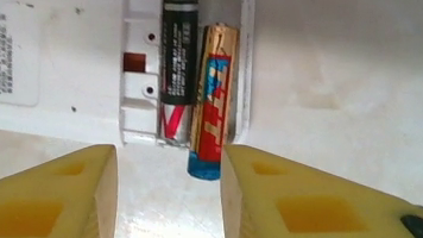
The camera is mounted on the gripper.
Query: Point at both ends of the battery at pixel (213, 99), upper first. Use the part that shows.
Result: (224, 24) and (201, 179)
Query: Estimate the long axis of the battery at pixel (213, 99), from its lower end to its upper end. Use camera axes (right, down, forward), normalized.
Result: x=0.16, y=-0.95, z=-0.26
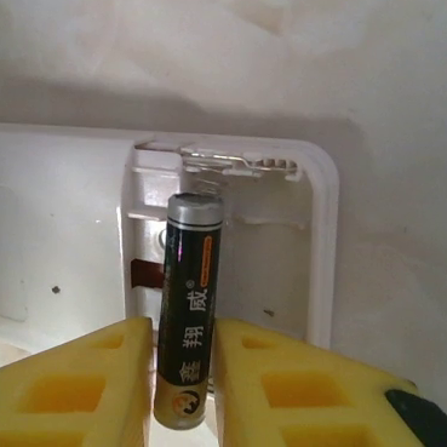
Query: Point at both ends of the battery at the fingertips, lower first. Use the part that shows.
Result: (176, 429) and (199, 193)
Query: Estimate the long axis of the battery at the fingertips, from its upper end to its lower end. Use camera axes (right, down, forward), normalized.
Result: x=-0.11, y=0.94, z=0.33
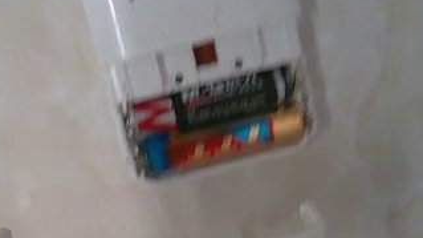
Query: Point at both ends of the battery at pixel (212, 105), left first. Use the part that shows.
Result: (135, 123) and (292, 86)
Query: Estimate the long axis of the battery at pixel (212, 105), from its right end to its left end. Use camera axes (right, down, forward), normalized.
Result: x=-0.96, y=0.22, z=-0.16
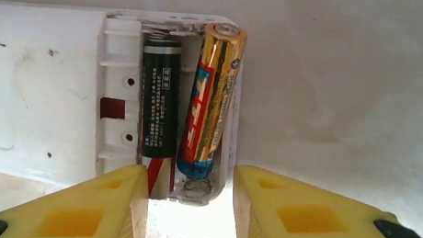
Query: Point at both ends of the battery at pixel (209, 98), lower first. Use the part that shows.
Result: (192, 178) and (226, 23)
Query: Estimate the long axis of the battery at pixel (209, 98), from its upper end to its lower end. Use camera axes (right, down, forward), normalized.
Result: x=-0.20, y=0.86, z=0.48
